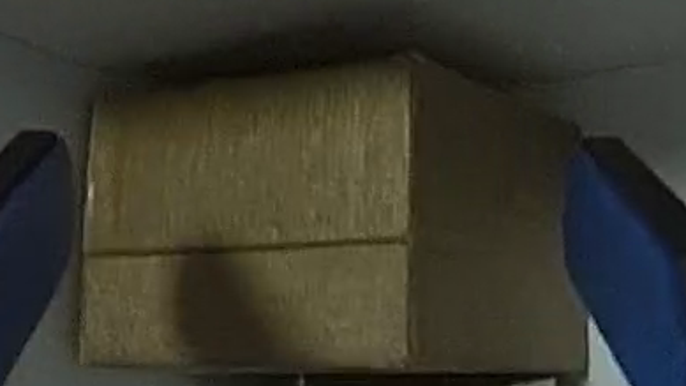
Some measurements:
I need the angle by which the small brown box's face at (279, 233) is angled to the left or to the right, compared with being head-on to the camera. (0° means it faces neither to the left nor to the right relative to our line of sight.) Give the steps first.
Normal (right, down, forward): [-0.49, -0.10, -0.86]
Result: to the left by 32°

